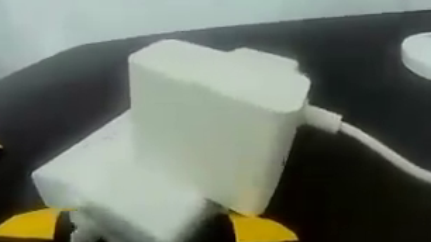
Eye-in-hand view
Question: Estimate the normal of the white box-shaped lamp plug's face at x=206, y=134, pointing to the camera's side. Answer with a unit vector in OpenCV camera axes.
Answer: (-0.42, 0.46, -0.78)

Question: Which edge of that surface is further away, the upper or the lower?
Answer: The lower edge.

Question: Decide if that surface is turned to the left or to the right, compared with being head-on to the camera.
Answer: To the left.

